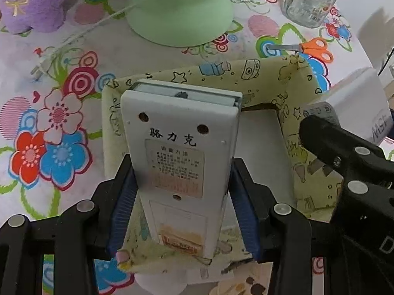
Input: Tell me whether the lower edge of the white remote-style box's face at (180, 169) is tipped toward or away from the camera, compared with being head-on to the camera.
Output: away
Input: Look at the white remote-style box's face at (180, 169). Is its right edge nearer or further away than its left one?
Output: nearer
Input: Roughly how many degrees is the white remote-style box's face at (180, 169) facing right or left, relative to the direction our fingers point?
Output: left by 19 degrees
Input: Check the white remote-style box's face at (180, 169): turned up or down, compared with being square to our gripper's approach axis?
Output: down
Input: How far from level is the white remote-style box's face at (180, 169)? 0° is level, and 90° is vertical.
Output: 59 degrees
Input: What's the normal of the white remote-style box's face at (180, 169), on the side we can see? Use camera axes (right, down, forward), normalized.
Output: x=-0.26, y=0.62, z=-0.74
